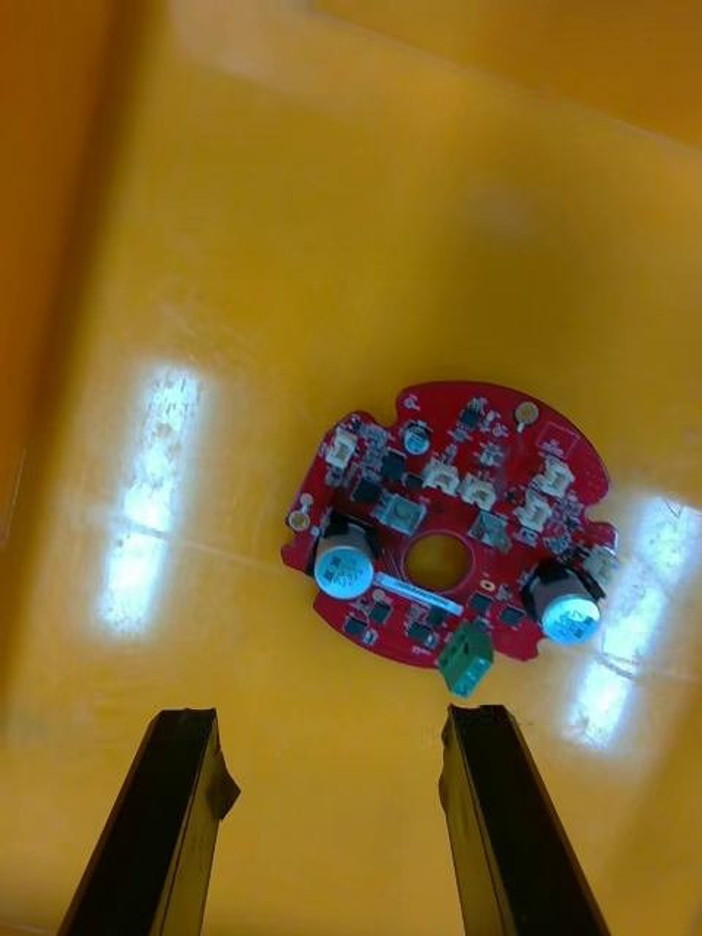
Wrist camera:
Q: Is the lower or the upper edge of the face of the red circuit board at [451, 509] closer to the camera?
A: The upper edge.
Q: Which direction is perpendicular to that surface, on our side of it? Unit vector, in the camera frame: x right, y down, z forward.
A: [-0.02, 0.36, -0.93]
